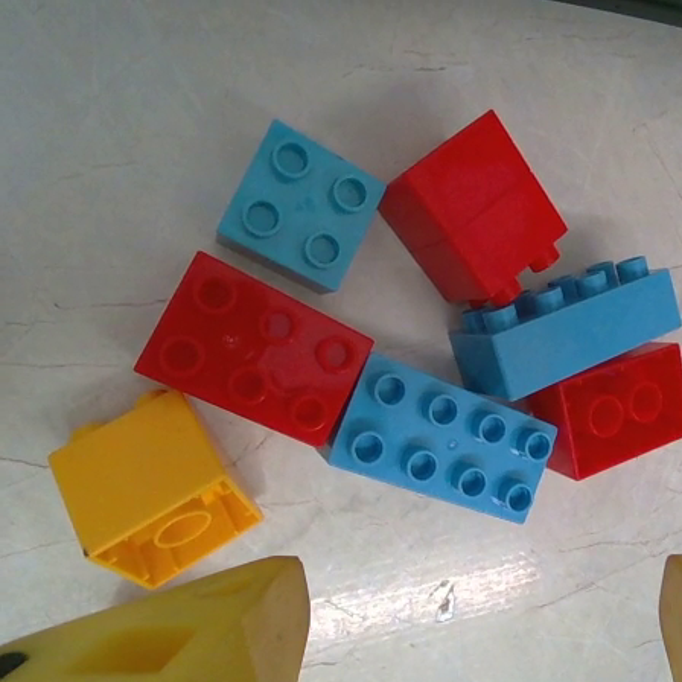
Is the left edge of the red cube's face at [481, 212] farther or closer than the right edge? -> Closer
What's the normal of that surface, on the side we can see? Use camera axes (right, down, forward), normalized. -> x=0.20, y=0.04, z=-0.98
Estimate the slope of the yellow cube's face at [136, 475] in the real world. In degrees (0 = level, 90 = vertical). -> 43 degrees
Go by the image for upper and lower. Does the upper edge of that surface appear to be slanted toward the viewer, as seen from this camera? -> No
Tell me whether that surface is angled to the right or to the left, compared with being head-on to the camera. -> To the left
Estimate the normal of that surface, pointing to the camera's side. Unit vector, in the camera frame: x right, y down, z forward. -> x=-0.17, y=-0.58, z=-0.80
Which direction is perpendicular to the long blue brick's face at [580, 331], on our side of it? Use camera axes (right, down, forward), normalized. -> x=0.20, y=0.03, z=-0.98
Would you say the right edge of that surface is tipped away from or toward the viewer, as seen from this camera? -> Away from the viewer
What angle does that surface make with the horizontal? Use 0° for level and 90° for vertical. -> 0 degrees
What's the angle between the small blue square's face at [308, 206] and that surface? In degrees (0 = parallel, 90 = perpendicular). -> 1 degree
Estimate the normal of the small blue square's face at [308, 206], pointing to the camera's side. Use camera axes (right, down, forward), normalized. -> x=0.21, y=0.04, z=-0.98
